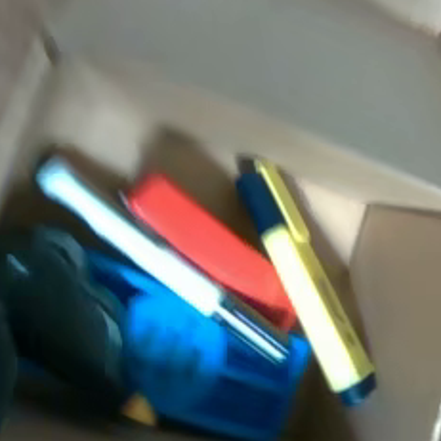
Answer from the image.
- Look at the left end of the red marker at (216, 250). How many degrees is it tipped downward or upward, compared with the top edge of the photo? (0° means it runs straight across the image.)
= 39 degrees up
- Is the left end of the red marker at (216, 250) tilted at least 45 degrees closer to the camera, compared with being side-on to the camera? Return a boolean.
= false
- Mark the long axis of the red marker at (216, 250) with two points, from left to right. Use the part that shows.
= (135, 184) and (299, 317)
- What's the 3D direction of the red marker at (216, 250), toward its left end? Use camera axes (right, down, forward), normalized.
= (-0.72, -0.60, -0.35)
